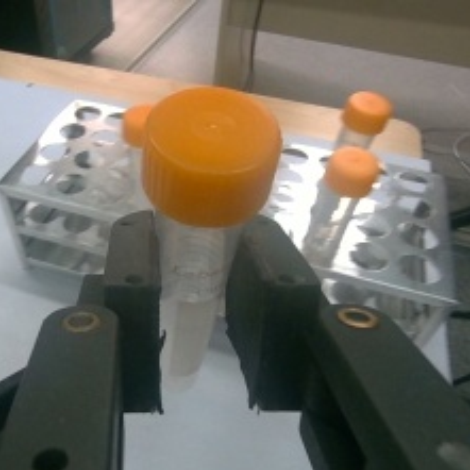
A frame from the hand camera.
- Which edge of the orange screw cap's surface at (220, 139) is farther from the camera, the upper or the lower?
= Upper
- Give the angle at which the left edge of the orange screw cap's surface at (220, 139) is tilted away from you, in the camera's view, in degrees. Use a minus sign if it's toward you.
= -5
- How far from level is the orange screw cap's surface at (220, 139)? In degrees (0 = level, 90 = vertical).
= 17 deg
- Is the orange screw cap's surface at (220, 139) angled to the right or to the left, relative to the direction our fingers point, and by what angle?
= Left by 3 deg
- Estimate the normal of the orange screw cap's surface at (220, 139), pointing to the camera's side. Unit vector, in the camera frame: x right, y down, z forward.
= [0.11, -0.47, -0.88]
